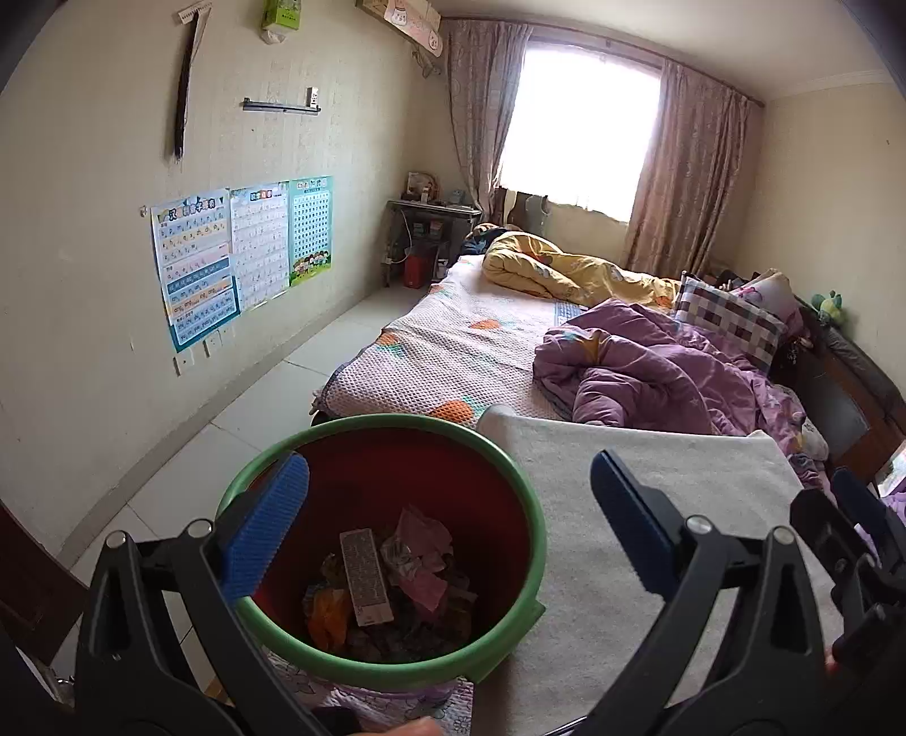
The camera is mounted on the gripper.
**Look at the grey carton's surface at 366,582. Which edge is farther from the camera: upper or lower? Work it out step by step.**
Normal (right, down, forward): (-0.04, -0.73, -0.68)
Result: Upper

